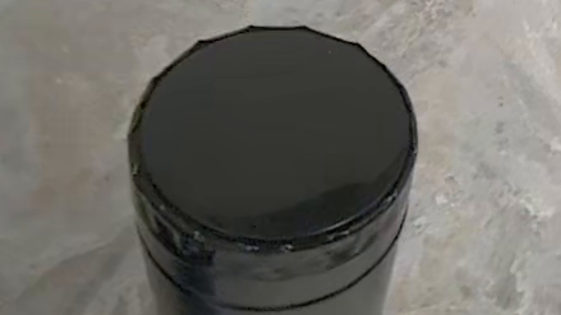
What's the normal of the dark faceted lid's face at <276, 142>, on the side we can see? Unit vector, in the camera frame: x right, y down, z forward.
x=-0.03, y=-0.43, z=-0.90

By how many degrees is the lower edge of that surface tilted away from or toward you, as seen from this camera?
26° toward

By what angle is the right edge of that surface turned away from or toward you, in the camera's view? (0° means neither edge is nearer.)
2° toward

